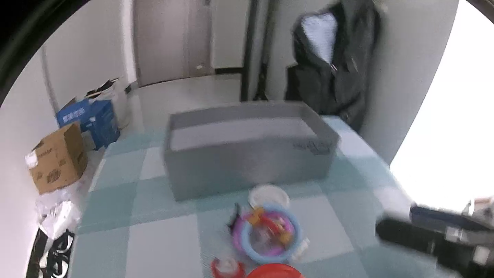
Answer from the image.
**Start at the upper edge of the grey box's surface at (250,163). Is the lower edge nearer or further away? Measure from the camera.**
Further away.

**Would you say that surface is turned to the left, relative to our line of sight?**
No.

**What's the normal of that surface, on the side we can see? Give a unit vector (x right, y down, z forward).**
(0.22, 0.49, -0.85)

